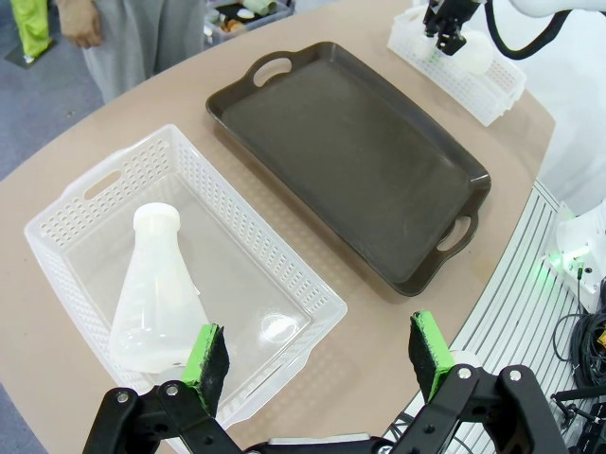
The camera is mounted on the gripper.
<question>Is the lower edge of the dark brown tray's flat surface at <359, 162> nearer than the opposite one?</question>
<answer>Yes</answer>
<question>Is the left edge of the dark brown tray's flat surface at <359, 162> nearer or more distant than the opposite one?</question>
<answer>Nearer</answer>
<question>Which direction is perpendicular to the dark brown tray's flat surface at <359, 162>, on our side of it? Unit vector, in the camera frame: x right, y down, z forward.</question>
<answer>[0.20, -0.39, -0.90]</answer>
